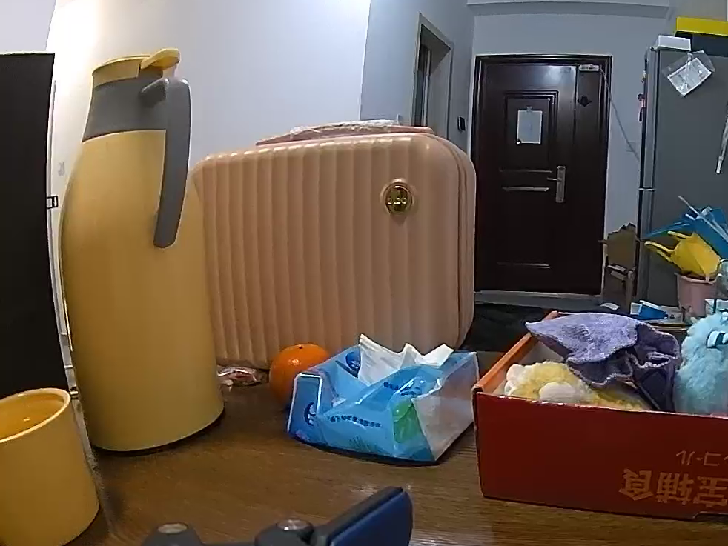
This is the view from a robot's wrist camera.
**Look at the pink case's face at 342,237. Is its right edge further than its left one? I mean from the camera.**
no

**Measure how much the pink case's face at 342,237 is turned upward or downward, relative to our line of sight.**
down by 5 degrees

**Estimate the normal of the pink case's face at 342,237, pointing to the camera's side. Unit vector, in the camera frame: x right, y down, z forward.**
(-0.36, 0.14, -0.92)

